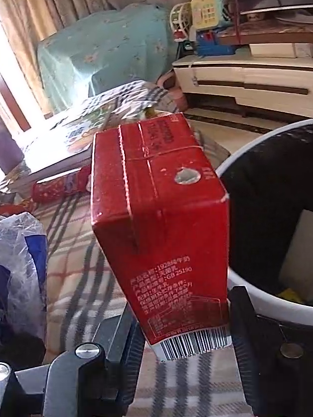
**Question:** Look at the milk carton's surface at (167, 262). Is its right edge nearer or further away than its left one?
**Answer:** Further away

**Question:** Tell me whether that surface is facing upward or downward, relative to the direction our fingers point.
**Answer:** Down

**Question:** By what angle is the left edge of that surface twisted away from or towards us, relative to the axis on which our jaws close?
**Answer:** 11 degrees towards

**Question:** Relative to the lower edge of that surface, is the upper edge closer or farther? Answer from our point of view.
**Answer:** Closer

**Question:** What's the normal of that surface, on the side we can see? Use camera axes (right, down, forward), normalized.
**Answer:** (0.12, 0.62, -0.78)

